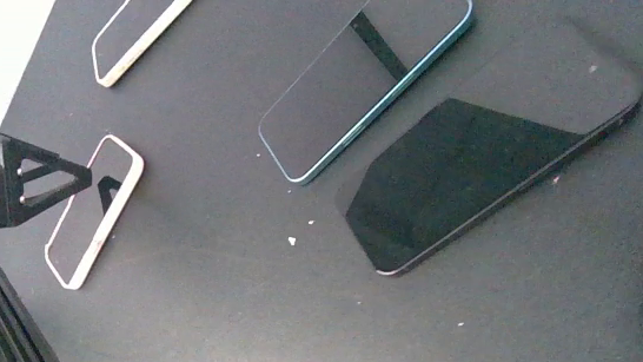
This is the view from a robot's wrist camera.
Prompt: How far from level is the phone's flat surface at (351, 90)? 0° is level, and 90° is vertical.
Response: 1 deg

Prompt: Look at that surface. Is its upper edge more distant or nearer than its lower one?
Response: more distant

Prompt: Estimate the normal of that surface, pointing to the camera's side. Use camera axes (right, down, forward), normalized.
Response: [-0.52, -0.36, -0.78]

